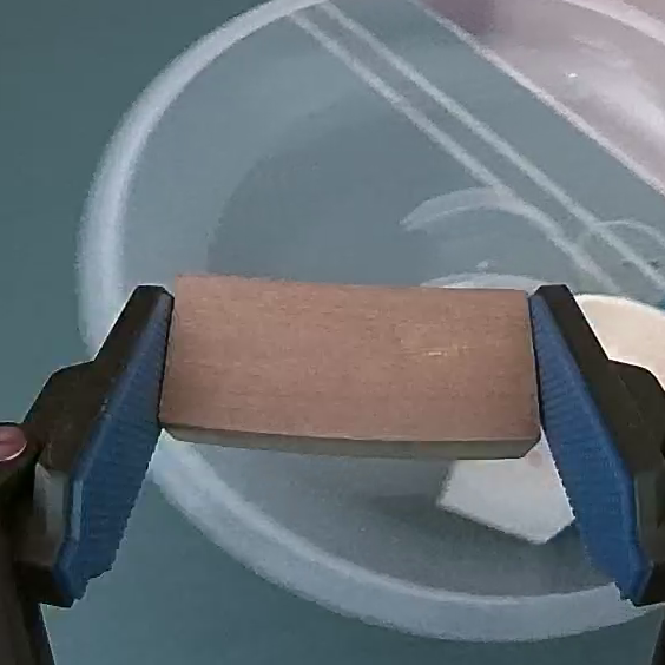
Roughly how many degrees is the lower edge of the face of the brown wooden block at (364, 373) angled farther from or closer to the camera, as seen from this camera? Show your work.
Normal (right, down, forward): [-0.01, -0.30, -0.95]
Result: 14 degrees closer
